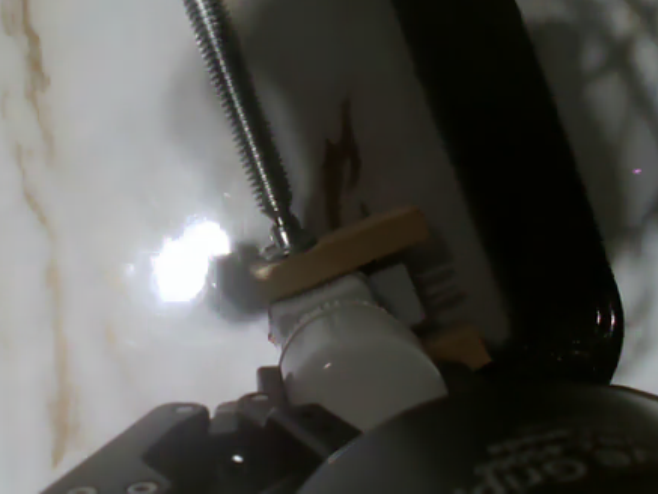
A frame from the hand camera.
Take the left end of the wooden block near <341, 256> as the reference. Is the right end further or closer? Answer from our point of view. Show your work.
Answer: Ends: right <425, 221>; left <260, 291>
Axis, left to right (right, down, forward): x=0.85, y=-0.36, z=0.40
Result: further
